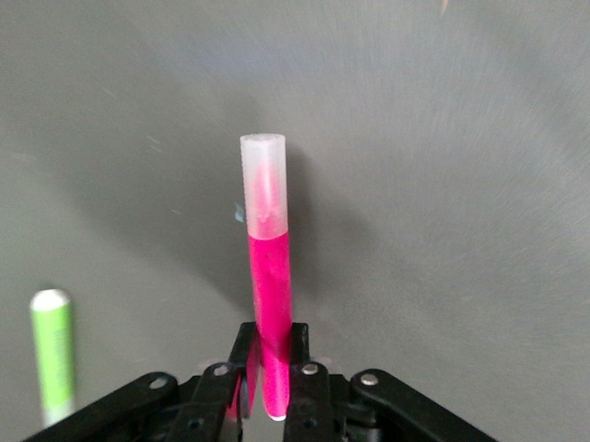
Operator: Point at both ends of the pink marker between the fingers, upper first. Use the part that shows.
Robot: (260, 133) and (279, 419)
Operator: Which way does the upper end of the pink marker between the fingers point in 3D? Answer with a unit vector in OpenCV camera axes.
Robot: [-0.03, -0.94, -0.35]
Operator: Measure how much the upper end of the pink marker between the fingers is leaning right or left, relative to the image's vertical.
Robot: 4° left
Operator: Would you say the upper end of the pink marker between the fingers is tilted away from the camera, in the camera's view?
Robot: no
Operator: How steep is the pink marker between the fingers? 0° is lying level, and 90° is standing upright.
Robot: 2°
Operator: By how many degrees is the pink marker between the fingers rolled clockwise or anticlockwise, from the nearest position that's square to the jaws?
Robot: 1° anticlockwise
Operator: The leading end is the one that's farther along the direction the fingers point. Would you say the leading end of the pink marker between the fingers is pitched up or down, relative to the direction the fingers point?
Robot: down
